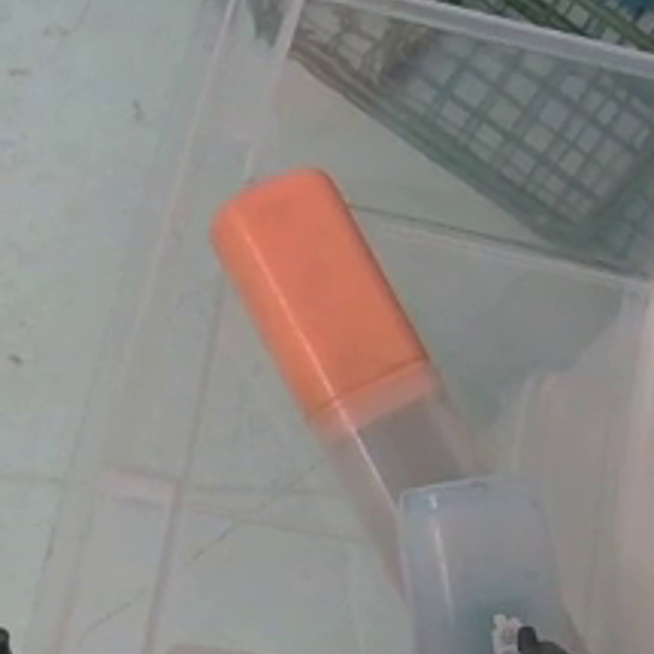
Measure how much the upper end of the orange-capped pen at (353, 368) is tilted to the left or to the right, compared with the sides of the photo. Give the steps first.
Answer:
Ends: upper (259, 182); lower (445, 550)
Result: 27° left
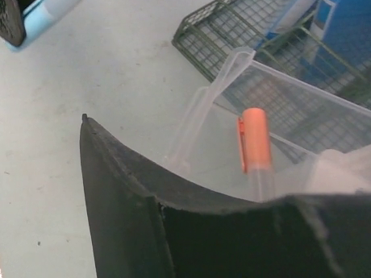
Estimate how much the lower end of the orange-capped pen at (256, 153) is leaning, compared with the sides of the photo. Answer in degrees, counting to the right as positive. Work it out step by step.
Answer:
Ends: lower (262, 201); upper (250, 108)
Result: 7
